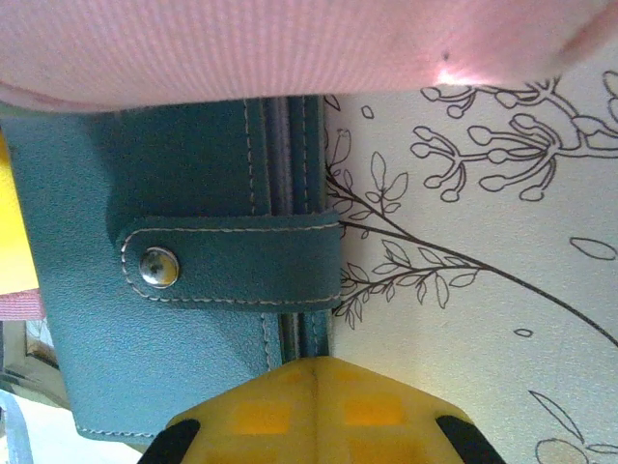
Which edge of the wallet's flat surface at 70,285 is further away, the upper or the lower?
The lower edge.
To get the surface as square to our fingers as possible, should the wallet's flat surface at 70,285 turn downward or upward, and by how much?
Turn it downward by 8°.
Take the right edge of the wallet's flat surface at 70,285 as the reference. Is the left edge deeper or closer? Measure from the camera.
Deeper.
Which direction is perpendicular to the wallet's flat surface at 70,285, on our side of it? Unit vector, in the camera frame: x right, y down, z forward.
(-0.20, 0.28, -0.94)
